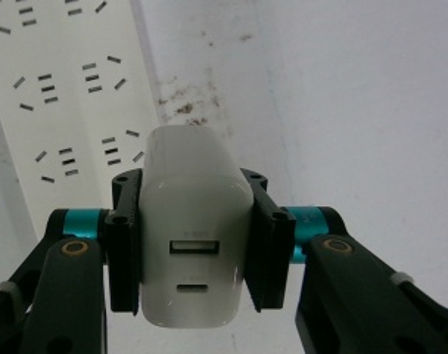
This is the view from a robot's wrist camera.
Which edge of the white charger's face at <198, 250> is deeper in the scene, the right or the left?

right

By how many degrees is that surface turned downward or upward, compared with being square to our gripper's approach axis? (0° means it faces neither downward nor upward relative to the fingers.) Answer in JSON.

{"direction": "none", "degrees": 0}

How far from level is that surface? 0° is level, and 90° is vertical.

10 degrees

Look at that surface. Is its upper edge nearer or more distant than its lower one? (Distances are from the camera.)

nearer

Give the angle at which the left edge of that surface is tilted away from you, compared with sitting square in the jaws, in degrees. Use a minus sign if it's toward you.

-1

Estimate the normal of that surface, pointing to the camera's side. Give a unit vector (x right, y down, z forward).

[0.23, 0.32, -0.92]

